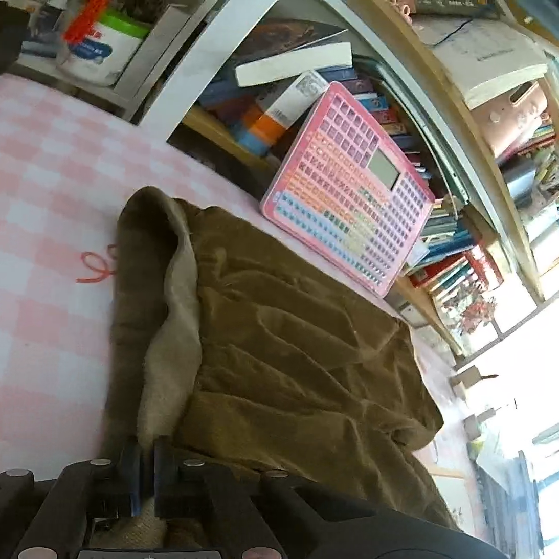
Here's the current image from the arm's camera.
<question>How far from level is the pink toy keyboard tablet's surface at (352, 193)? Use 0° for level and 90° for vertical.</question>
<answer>64 degrees.</answer>
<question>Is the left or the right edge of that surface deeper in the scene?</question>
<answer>Right.</answer>
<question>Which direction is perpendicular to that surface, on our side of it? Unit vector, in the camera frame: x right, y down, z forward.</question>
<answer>(0.53, 0.39, -0.75)</answer>
